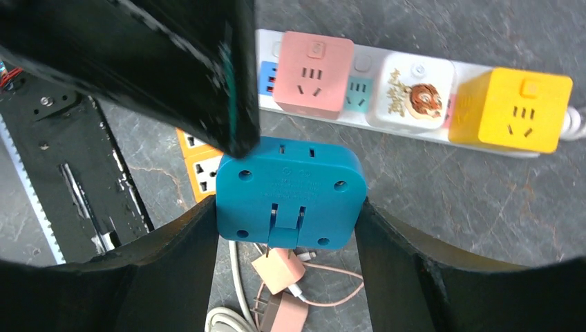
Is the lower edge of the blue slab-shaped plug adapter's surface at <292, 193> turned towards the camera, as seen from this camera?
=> No
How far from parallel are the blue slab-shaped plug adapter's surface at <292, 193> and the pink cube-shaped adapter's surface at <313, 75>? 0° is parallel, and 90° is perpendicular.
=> 33°
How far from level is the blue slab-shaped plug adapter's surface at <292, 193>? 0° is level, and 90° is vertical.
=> 33°
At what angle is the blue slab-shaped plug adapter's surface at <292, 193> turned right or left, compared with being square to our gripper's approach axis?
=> 0°
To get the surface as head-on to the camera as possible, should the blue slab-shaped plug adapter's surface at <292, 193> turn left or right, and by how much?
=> 0°
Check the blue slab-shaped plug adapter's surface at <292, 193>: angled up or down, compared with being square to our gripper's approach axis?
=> Up
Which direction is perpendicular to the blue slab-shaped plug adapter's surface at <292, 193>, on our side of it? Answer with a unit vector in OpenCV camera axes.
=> x=0.01, y=0.57, z=-0.82
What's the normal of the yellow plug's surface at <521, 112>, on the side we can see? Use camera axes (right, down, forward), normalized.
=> x=-0.10, y=0.06, z=-0.99
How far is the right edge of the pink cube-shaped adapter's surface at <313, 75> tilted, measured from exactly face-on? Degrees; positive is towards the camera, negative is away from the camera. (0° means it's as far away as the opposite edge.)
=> 2
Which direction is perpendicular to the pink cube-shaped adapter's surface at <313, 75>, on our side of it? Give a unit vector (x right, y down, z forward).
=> x=-0.10, y=0.05, z=-0.99
